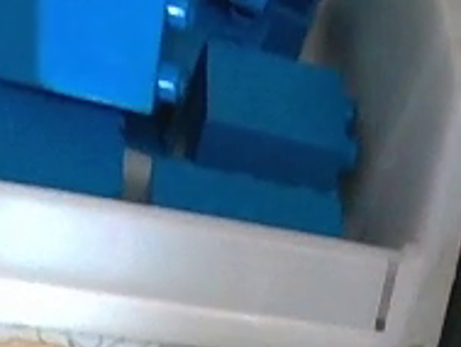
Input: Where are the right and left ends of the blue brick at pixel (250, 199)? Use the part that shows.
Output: (344, 219) and (152, 179)
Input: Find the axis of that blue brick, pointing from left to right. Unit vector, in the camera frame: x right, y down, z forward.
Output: (0.98, 0.18, 0.11)
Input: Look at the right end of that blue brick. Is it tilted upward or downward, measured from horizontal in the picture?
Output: Down
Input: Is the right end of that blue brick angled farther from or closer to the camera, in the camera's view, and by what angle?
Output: Farther by 8°
